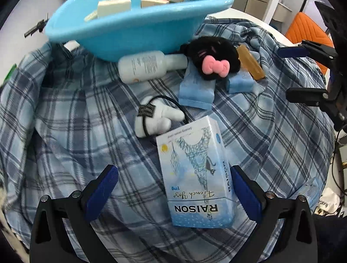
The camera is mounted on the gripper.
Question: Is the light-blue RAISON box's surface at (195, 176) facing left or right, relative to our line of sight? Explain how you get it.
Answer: Normal (right, down, forward): x=-0.56, y=-0.10, z=-0.82
Result: Left.

